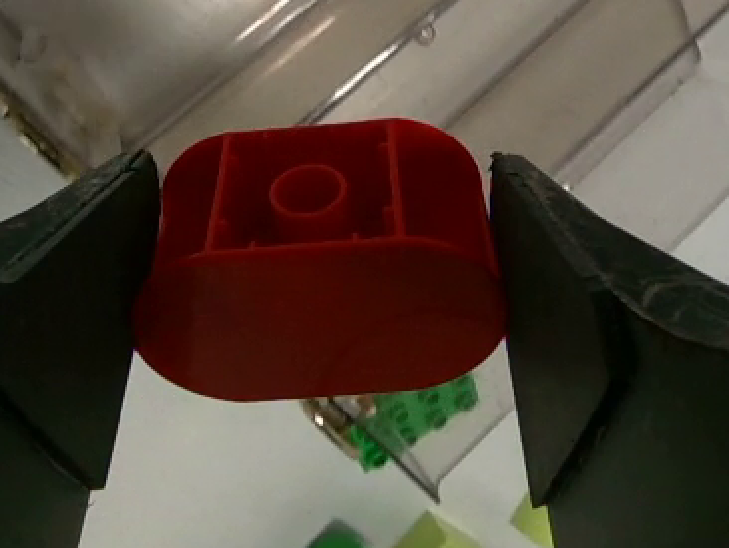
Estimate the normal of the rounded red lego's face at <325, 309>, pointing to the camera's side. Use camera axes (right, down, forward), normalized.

x=0.01, y=0.72, z=-0.69

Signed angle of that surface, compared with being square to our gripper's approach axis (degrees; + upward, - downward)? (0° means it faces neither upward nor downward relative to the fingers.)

18

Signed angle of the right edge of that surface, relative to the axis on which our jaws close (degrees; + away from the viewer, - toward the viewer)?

0

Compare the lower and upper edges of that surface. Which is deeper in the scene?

The lower edge

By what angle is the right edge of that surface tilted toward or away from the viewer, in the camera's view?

3 degrees toward the viewer

